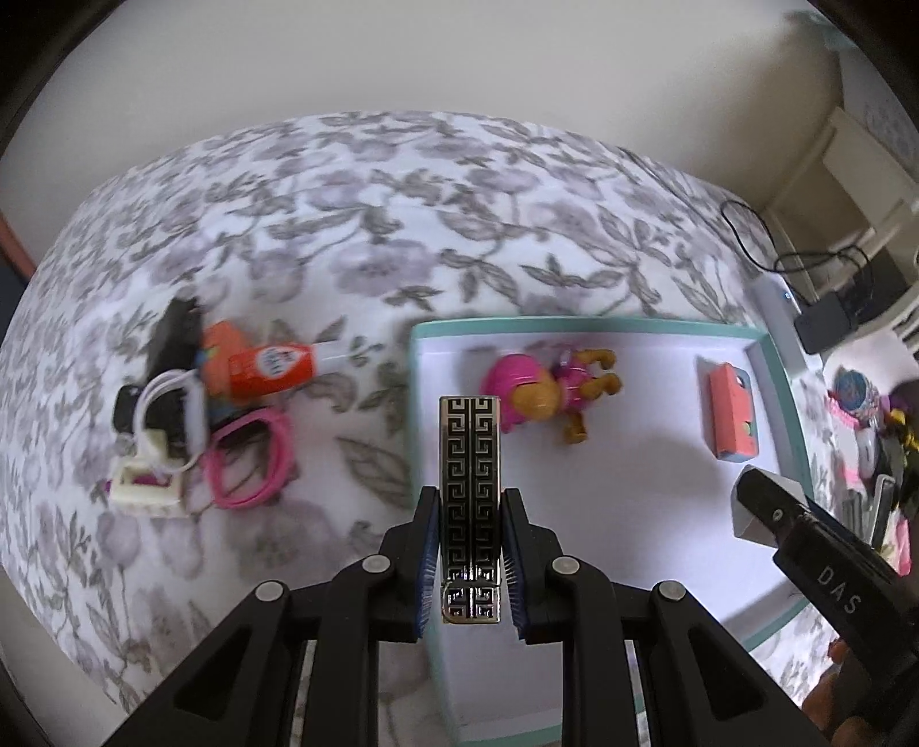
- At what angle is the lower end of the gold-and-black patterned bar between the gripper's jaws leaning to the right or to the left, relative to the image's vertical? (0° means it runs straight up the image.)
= 0 deg
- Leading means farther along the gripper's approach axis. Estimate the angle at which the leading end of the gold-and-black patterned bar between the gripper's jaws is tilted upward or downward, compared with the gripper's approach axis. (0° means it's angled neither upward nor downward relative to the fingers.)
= Up by 64 deg
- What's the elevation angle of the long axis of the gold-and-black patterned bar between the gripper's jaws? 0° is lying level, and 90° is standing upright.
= 9 deg
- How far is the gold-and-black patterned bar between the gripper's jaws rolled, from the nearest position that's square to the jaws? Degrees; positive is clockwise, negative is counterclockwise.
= 0
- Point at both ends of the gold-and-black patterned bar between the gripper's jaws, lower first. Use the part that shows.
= [470, 623] and [471, 396]
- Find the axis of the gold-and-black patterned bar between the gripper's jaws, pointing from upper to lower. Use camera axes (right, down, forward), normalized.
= [-0.01, 0.96, -0.27]
